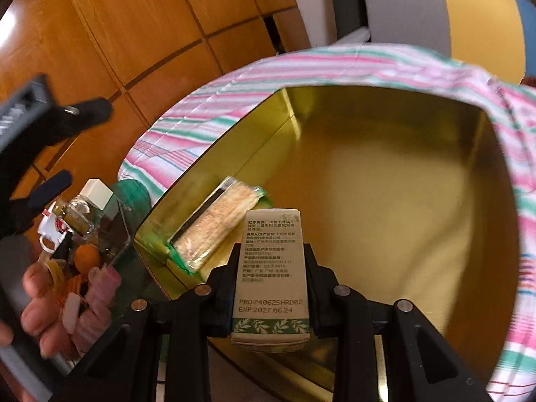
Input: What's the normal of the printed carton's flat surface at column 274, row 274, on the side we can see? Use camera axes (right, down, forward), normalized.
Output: (-0.05, -0.75, -0.66)
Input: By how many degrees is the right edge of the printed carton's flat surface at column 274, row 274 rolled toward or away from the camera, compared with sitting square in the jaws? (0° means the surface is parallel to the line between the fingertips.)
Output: toward by 3 degrees
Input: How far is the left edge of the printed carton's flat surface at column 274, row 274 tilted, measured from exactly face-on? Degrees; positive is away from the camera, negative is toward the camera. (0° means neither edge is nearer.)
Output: 2
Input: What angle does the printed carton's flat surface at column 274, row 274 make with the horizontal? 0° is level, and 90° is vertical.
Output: 19 degrees
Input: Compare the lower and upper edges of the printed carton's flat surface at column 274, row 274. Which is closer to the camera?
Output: lower
